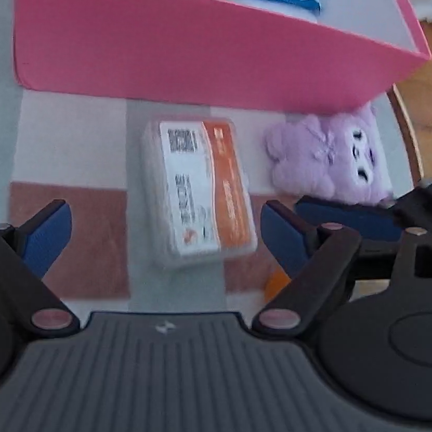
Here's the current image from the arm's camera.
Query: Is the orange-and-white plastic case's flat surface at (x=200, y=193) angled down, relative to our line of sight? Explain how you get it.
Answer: Normal (right, down, forward): [0.43, -0.22, -0.88]
Result: no
